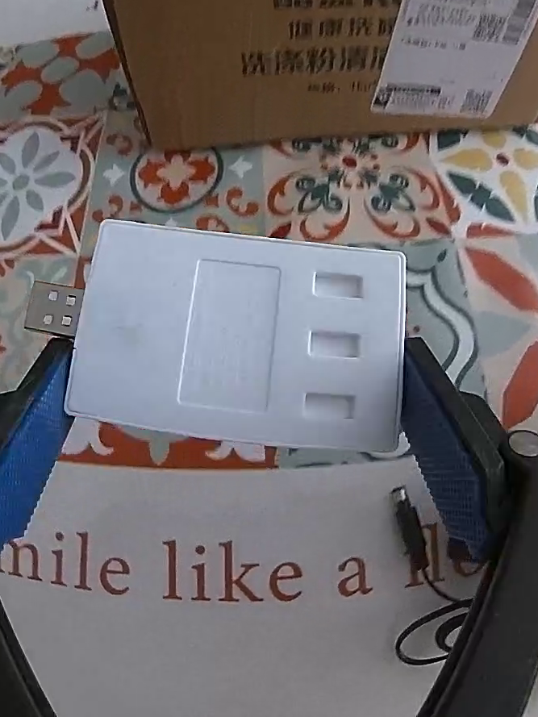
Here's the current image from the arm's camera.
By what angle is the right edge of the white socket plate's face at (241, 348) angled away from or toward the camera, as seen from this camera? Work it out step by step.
Normal (right, down, forward): [0.08, -0.11, -0.99]
Result: Away by 2°
